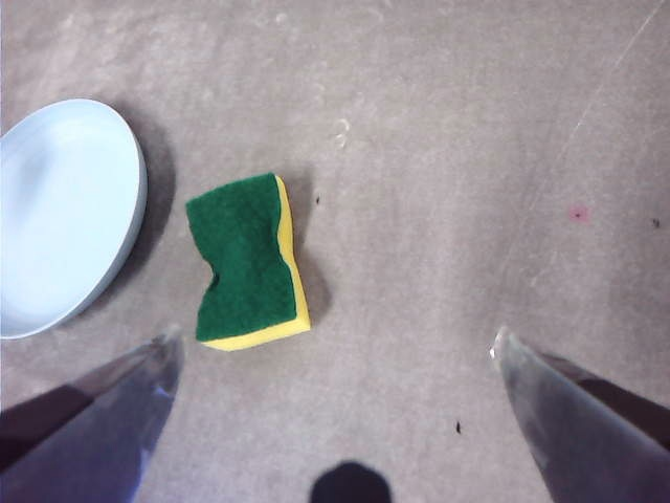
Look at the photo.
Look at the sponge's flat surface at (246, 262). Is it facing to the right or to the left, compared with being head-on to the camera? To the left.
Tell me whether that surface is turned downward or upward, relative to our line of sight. Upward.
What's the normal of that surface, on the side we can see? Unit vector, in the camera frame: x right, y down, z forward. [-0.28, -0.28, -0.92]
